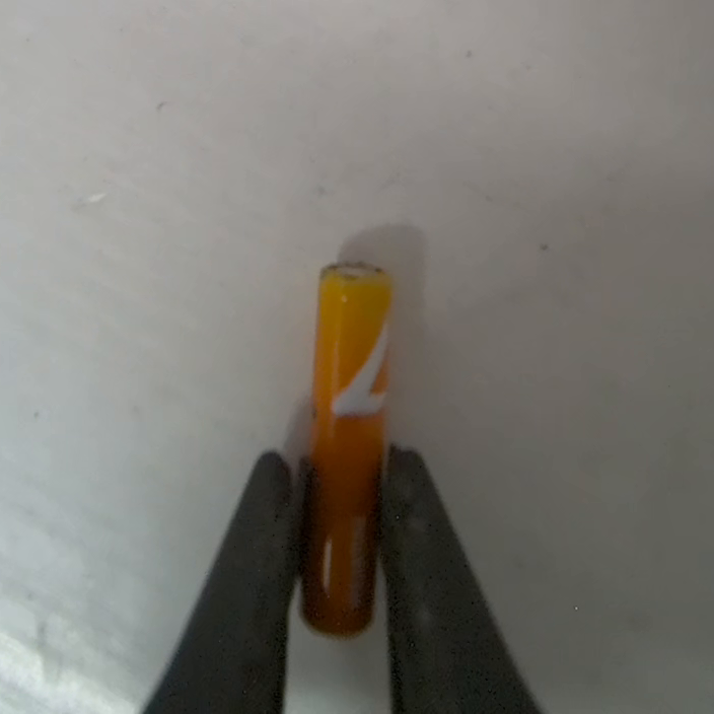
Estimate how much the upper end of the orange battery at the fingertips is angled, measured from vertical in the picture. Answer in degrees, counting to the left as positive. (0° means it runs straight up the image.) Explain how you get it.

Ends: upper (358, 264); lower (335, 634)
Result: -4

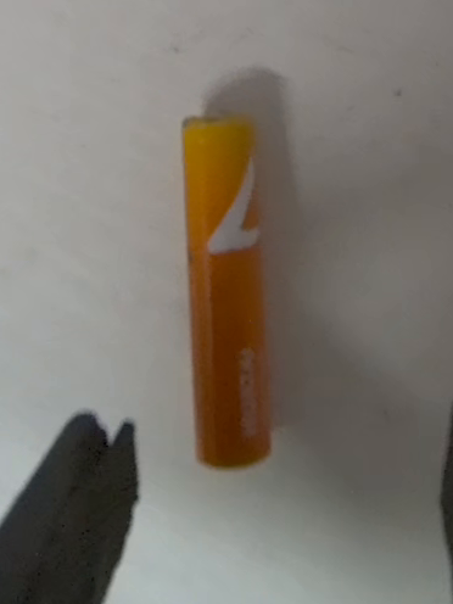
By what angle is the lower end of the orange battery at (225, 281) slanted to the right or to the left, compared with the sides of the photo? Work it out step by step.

Ends: lower (233, 469); upper (219, 114)
Result: 2° right

